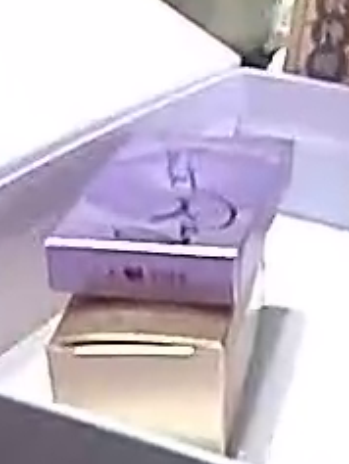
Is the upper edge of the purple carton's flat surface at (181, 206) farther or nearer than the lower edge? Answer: farther
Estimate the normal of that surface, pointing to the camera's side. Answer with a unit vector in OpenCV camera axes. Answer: (-0.02, -0.91, -0.41)
